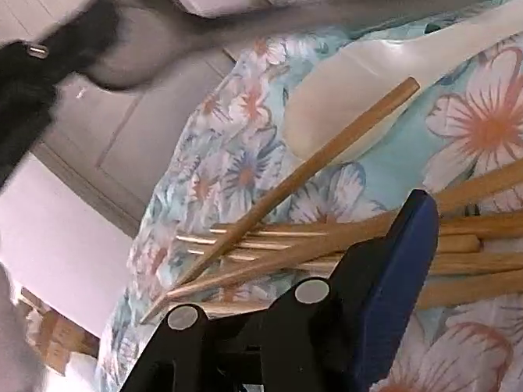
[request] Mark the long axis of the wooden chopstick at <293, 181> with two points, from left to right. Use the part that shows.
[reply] <177, 285> and <416, 81>
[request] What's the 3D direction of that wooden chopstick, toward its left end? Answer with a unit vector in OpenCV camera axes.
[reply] x=-0.62, y=0.52, z=0.58
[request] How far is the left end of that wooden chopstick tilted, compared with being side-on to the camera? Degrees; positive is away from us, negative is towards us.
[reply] 36
